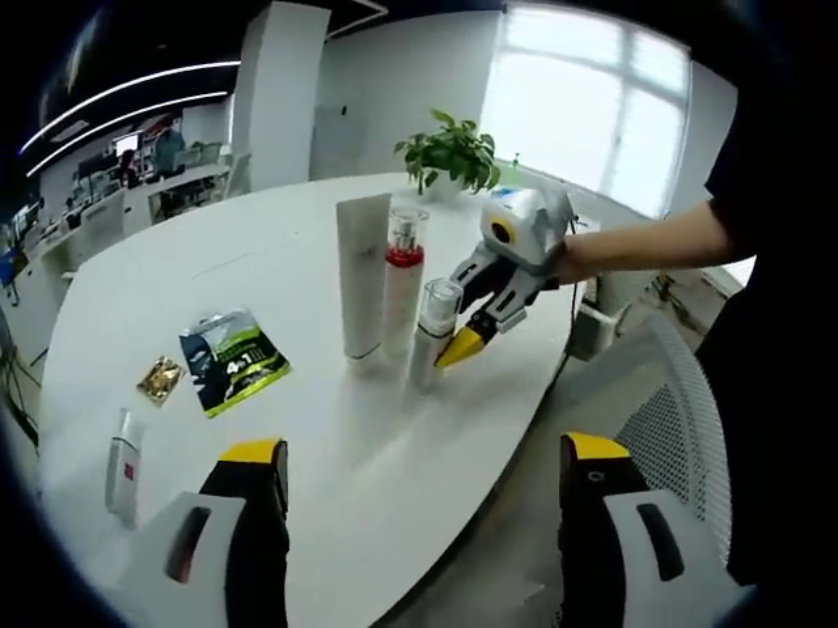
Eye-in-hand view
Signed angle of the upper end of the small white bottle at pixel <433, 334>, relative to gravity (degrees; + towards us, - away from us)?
-4
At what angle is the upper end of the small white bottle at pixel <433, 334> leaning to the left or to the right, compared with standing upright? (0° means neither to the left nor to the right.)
3 degrees right
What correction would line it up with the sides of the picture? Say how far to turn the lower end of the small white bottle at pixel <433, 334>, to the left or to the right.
turn it 16 degrees right
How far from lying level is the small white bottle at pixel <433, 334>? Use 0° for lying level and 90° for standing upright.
85 degrees
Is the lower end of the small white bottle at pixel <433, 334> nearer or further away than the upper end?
further away
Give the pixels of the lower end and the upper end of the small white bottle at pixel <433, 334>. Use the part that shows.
<417, 388> and <449, 279>
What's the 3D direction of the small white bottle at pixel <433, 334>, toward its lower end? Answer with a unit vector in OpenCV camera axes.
[-0.20, 0.82, 0.54]
